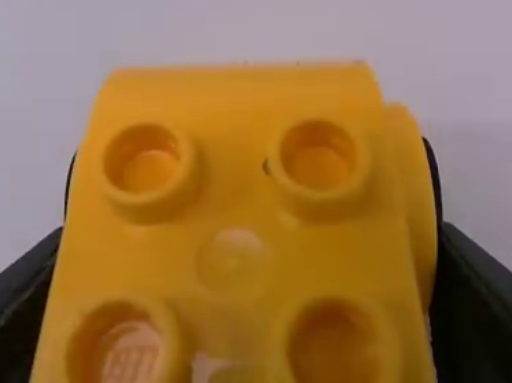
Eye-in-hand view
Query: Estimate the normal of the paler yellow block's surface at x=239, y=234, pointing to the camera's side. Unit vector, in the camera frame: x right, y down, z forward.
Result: [0.01, -0.33, -0.94]
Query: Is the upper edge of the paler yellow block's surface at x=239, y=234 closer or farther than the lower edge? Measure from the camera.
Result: farther
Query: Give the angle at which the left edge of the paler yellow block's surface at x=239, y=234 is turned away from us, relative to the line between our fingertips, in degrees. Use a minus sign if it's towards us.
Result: -1
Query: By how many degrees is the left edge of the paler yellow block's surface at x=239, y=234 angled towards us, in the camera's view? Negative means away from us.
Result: -1
